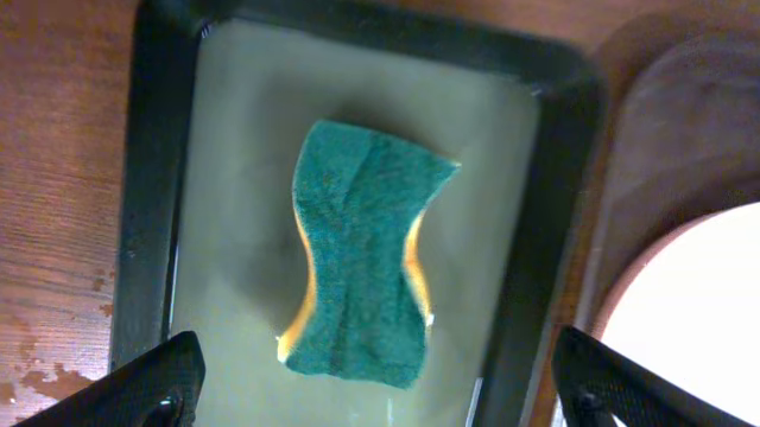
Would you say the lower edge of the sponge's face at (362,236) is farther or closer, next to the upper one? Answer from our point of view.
farther
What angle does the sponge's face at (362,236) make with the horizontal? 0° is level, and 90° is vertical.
2 degrees
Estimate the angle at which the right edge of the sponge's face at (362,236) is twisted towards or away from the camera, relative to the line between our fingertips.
away by 6 degrees
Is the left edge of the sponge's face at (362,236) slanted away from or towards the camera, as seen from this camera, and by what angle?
towards by 3 degrees
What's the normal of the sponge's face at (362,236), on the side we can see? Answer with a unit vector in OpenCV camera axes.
x=0.10, y=0.14, z=-0.99
